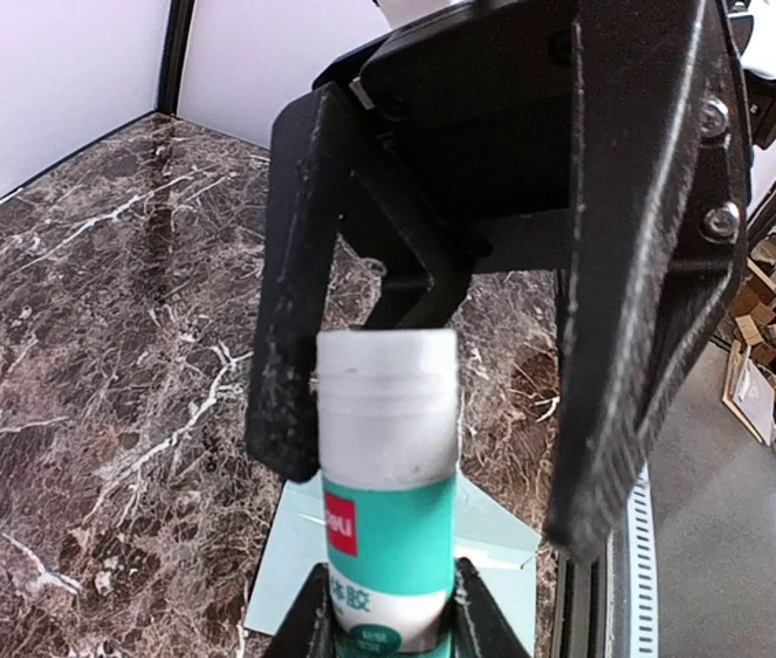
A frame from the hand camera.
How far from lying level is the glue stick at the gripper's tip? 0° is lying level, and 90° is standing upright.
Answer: 41 degrees
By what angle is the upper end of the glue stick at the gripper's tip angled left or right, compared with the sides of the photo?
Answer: 0 degrees
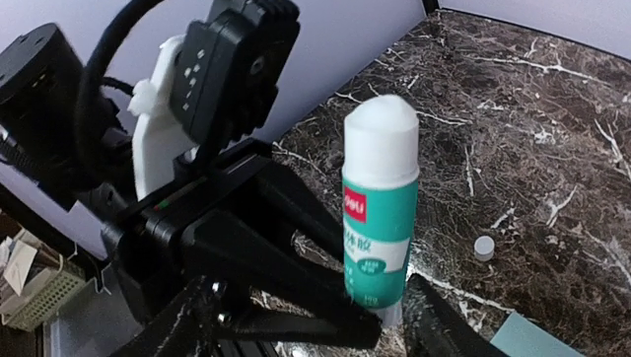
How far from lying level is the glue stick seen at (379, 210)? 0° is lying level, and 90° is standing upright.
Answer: 58 degrees
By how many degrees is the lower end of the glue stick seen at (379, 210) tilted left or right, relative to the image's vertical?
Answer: 3 degrees left
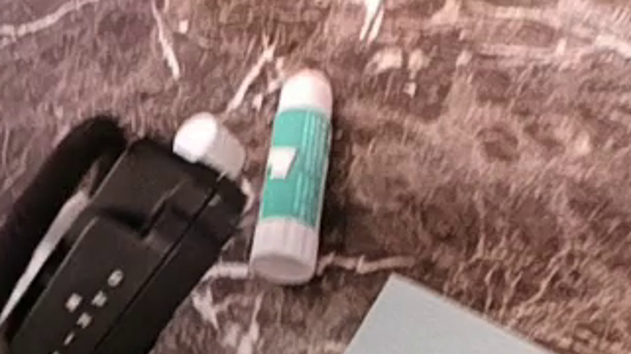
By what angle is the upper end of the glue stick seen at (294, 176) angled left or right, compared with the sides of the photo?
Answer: 8 degrees right
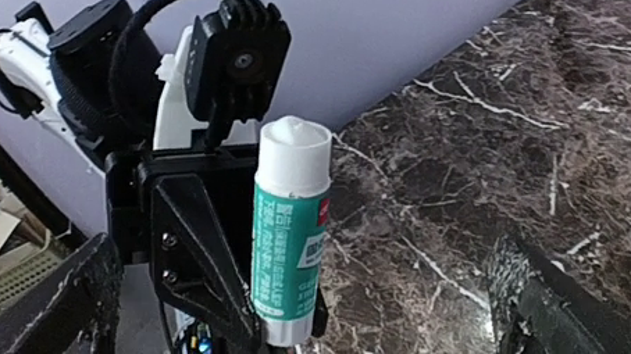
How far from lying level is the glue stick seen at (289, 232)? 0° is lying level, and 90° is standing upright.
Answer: 54 degrees
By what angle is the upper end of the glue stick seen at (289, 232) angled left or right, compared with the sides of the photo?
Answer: 6 degrees right
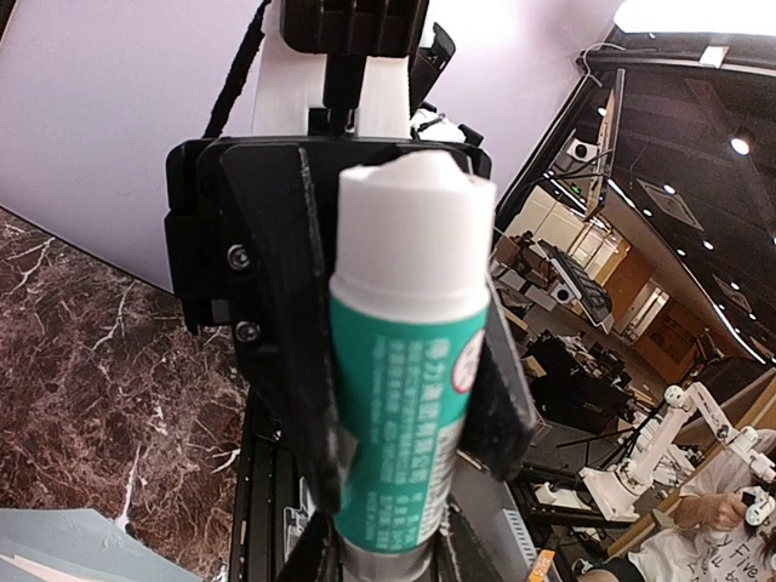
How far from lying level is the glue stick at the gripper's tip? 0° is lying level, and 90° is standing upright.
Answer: 62 degrees
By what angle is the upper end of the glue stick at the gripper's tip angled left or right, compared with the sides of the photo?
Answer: 5 degrees right
